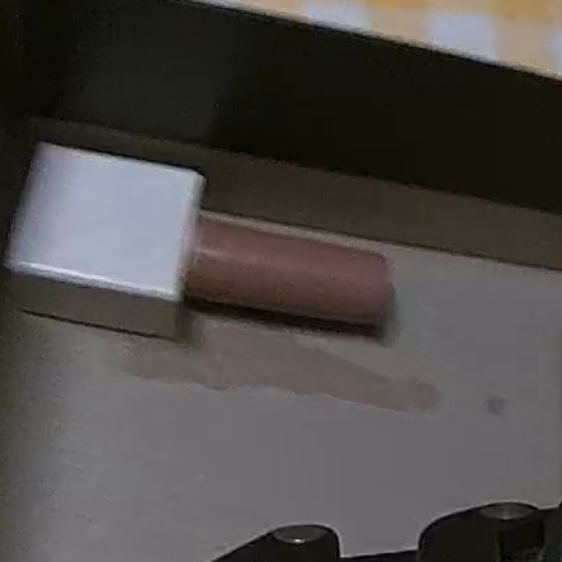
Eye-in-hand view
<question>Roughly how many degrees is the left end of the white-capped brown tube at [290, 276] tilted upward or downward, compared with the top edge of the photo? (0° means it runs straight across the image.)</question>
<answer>10° upward</answer>
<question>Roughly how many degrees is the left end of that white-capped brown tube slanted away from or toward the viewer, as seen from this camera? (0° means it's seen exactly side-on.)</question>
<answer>4° toward the viewer</answer>
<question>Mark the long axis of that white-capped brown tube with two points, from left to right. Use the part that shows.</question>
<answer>[190, 258] and [391, 294]</answer>
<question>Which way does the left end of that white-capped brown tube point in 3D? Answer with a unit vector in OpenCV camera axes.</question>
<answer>x=-0.98, y=-0.17, z=-0.06</answer>
